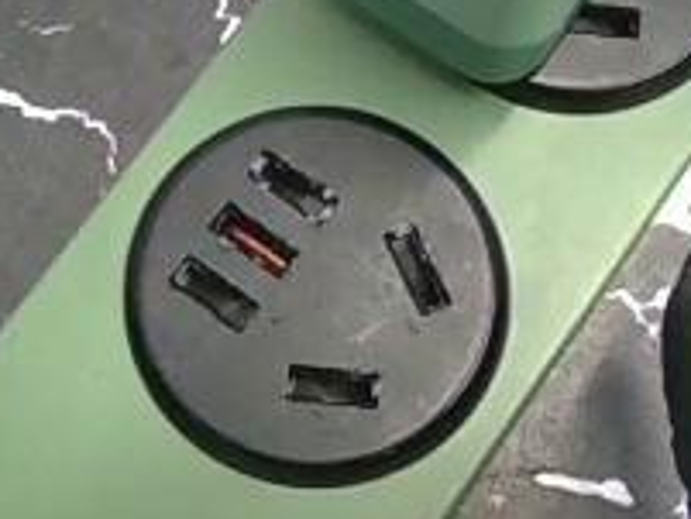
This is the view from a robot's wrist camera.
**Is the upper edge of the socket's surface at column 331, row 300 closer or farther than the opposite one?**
Farther.

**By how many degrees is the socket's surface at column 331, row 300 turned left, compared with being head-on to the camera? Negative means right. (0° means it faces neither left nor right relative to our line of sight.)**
-1

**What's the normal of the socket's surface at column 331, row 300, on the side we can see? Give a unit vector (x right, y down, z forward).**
x=0.02, y=-0.20, z=-0.98

